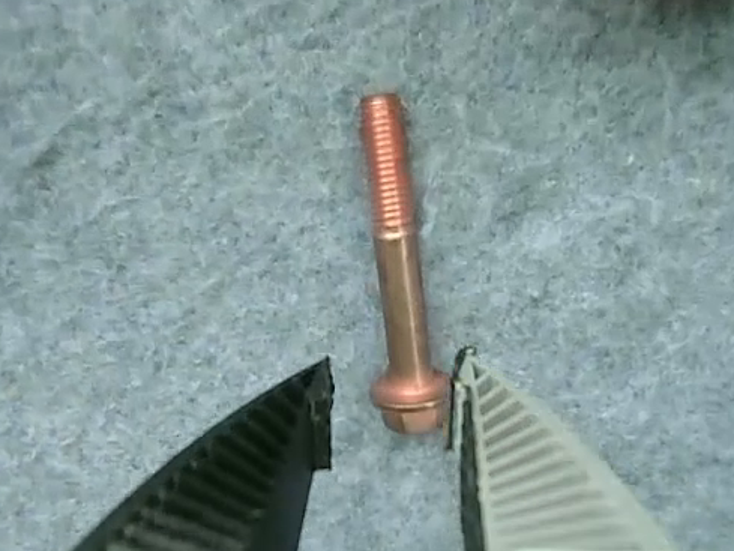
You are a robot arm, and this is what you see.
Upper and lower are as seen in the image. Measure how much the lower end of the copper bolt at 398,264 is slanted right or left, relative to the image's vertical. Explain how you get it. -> Ends: lower 418,433; upper 379,94
Result: Right by 7°.
